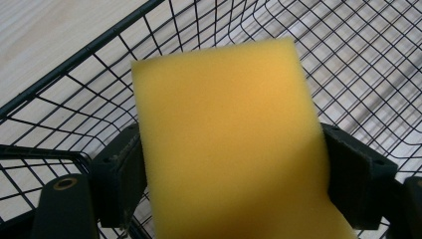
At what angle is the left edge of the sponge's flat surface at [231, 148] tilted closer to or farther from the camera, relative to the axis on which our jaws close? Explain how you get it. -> Normal (right, down, forward): x=0.06, y=-0.19, z=-0.98
Line between the fingertips: x=1.00, y=0.00, z=0.00
Result: 3 degrees closer to the camera
